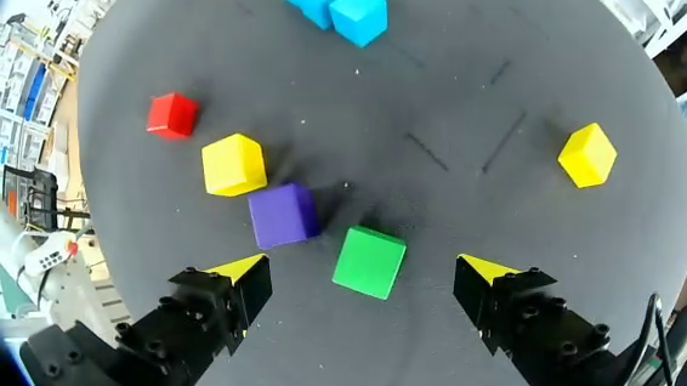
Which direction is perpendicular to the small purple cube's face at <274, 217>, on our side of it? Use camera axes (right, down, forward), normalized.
[-0.17, -0.06, -0.98]
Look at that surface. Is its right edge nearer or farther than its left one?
Nearer
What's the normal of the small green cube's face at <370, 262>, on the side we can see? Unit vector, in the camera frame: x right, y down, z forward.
[-0.19, -0.08, -0.98]
